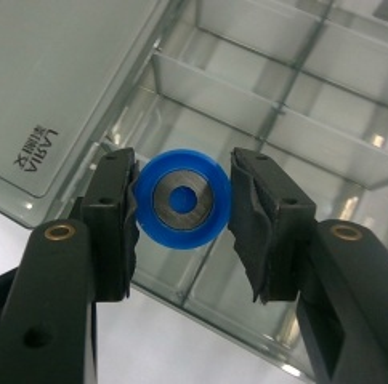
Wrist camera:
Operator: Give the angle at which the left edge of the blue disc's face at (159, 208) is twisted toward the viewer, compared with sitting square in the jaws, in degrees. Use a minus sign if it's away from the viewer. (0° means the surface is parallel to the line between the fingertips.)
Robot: -1
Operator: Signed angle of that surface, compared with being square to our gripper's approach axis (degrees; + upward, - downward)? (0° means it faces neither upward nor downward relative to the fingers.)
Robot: 10
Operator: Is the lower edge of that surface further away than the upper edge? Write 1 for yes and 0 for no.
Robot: 1
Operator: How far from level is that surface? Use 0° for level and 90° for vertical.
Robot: 19 degrees
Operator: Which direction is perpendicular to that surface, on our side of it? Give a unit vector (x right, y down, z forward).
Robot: [0.08, 0.13, -0.99]
